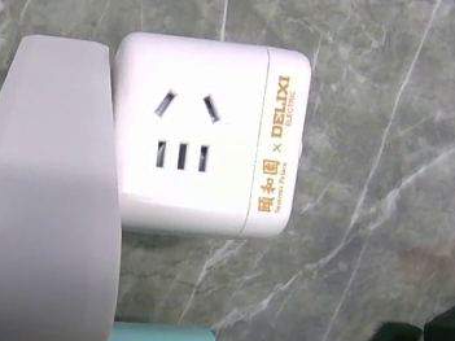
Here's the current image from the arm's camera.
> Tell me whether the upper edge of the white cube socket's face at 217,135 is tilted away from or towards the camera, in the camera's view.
Away from the camera.
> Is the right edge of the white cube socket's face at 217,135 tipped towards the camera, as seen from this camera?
No.
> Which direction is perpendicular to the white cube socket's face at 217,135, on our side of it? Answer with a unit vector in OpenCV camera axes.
(0.34, -0.14, -0.93)
